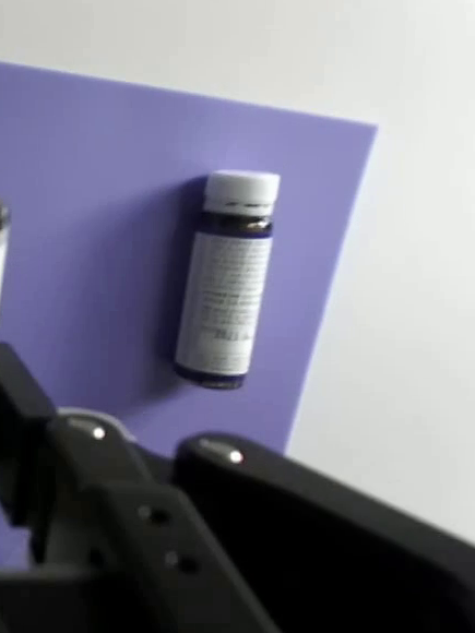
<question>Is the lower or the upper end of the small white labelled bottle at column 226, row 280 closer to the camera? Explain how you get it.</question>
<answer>Ends: upper column 244, row 171; lower column 209, row 387
Axis, lower to upper (right, down, forward): [0.14, -0.97, -0.19]
Result: The upper end.</answer>
